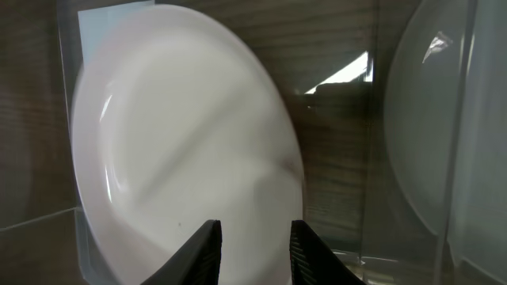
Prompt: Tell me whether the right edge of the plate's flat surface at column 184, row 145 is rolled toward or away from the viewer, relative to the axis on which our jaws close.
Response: Toward

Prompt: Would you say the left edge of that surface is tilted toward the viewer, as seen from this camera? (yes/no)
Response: No

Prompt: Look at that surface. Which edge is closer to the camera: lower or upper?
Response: Upper

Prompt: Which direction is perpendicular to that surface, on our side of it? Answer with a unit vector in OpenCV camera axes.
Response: [-0.27, 0.12, -0.95]

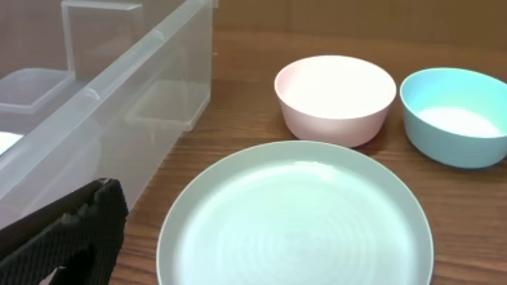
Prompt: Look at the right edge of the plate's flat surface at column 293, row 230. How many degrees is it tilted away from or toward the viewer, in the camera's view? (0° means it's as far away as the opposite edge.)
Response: 0°

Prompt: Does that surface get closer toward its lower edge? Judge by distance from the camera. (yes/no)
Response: Yes

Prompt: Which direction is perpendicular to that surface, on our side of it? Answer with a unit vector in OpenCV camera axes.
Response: [-0.05, -0.77, -0.63]

